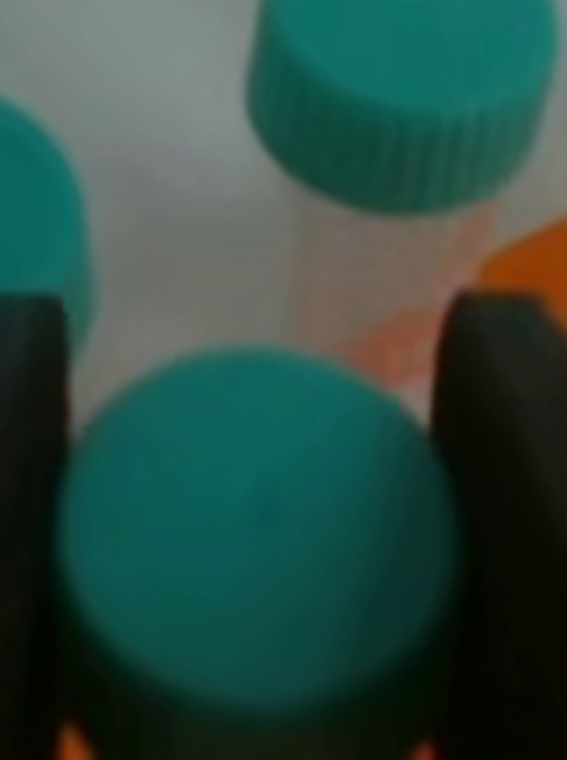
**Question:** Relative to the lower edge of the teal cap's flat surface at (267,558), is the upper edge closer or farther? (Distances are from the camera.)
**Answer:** farther

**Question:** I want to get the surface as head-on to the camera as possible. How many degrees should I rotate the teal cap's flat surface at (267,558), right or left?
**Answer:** turn it left by 5 degrees

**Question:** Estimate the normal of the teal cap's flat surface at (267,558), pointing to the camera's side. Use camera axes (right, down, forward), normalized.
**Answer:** (0.07, -0.67, -0.73)

